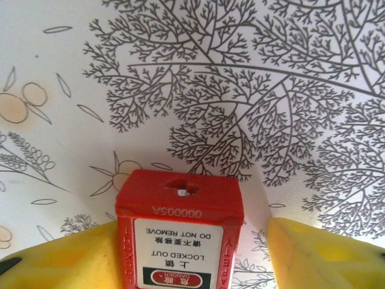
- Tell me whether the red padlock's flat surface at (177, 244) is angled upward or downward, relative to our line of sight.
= Down
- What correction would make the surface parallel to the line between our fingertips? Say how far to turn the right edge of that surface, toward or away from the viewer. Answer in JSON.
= {"turn": "away", "degrees": 3}
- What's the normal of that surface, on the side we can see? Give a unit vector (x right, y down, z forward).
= (-0.06, 0.36, -0.93)
